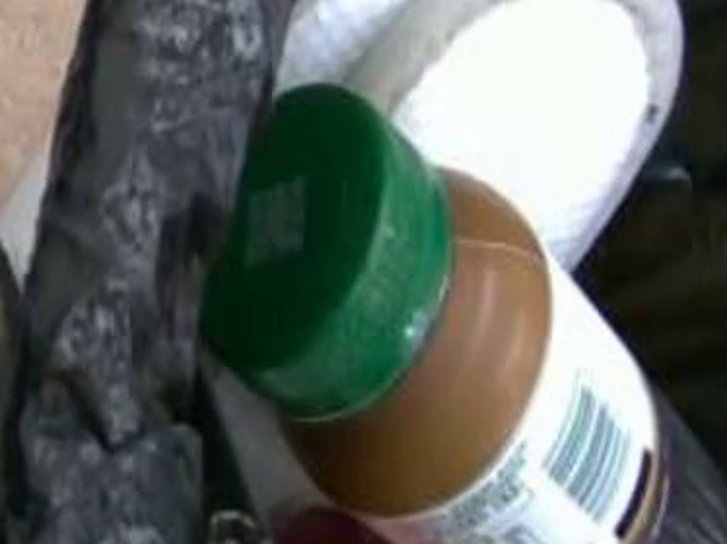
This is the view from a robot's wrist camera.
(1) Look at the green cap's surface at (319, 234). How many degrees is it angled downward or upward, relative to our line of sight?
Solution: 18° up
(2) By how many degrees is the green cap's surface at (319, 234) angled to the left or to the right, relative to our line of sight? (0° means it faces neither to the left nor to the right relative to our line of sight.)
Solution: 27° left
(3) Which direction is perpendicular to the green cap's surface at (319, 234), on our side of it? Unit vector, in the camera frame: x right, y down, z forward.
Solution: x=-0.40, y=-0.26, z=-0.88
